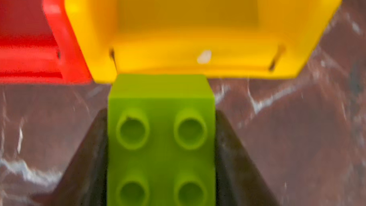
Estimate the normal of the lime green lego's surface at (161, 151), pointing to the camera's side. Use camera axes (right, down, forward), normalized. [0.09, 0.31, -0.95]
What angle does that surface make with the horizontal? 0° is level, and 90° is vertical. 2°.
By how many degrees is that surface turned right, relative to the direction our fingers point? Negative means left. 0
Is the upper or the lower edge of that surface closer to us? Upper.
